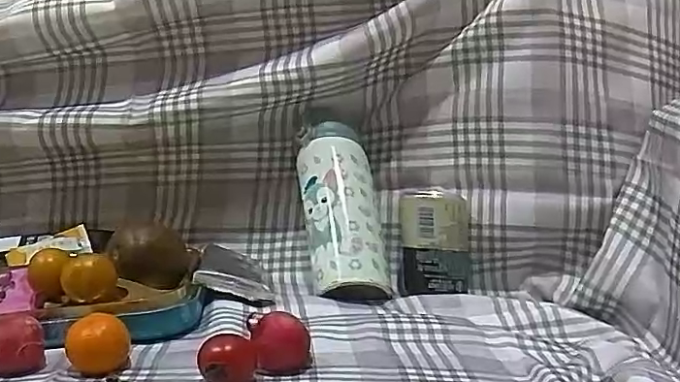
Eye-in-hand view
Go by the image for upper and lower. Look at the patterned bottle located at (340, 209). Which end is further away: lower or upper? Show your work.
Ends: upper (322, 117); lower (355, 303)
Axis, lower to upper (right, down, forward): (-0.11, -0.81, 0.58)
Result: the upper end
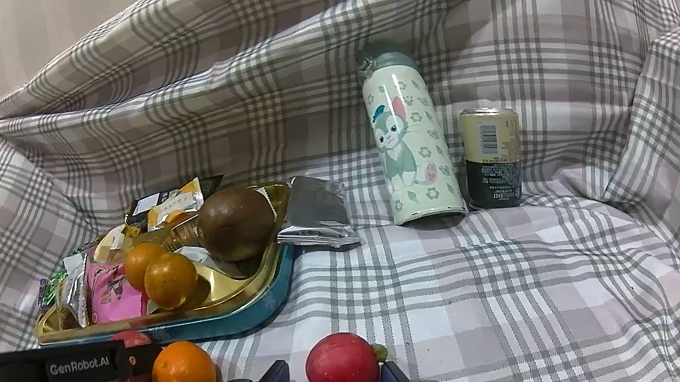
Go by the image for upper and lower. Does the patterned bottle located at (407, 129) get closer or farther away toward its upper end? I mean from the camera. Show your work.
Ends: upper (376, 42); lower (432, 220)
Axis, lower to upper (right, down, forward): (-0.19, -0.93, 0.33)
Result: farther away
